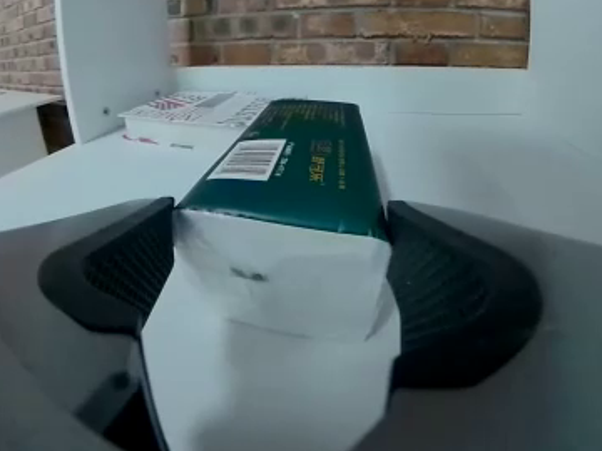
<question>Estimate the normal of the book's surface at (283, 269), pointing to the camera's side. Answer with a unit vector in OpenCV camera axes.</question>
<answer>(-0.10, 0.59, -0.80)</answer>
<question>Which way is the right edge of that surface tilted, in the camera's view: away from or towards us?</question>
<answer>Towards us.</answer>
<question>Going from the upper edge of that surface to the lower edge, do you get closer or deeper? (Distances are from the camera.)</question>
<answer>Deeper.</answer>
